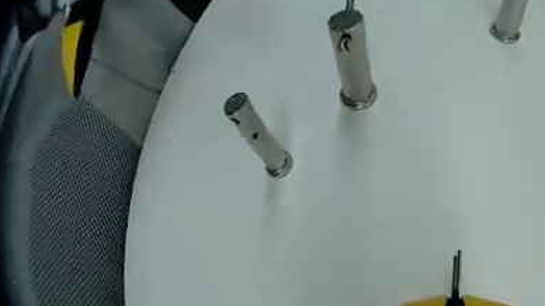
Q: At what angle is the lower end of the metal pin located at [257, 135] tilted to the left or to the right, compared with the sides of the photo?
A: 37° right.
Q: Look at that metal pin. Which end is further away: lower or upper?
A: Lower.
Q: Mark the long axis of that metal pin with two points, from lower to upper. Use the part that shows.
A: [287, 173] and [229, 97]
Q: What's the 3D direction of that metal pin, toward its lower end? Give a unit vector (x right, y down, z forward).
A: x=0.39, y=0.46, z=0.80
